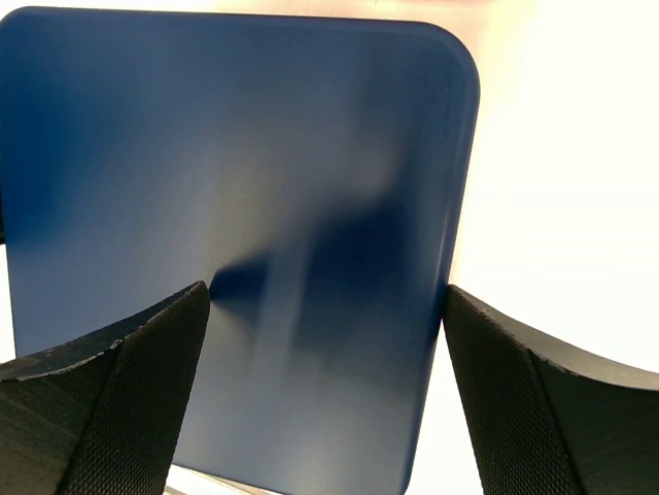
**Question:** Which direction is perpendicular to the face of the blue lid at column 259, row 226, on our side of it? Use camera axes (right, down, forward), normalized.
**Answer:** x=-0.23, y=0.17, z=-0.96

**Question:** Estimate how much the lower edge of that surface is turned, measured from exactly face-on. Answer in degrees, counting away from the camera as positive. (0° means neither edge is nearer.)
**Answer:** 8

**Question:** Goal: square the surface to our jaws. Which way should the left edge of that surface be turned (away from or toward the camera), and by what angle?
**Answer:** turn it toward the camera by 13 deg

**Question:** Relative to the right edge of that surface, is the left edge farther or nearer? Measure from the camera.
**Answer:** farther

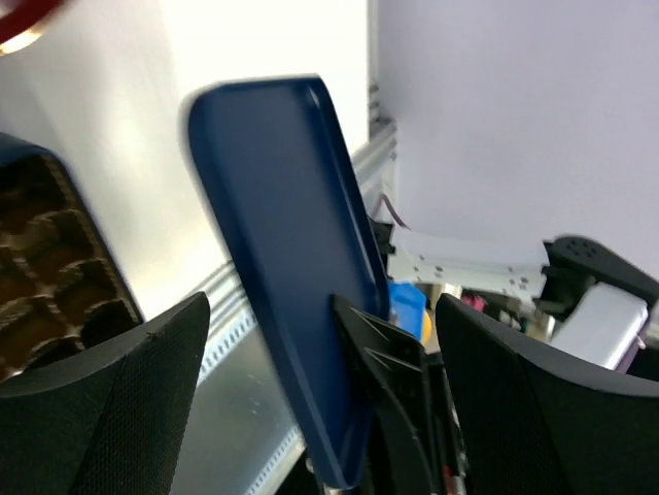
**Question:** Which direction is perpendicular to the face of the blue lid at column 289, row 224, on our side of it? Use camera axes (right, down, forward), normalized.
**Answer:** x=0.93, y=-0.20, z=-0.32

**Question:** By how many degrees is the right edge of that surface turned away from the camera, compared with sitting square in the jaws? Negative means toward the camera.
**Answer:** 67

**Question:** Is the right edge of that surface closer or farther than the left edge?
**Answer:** farther

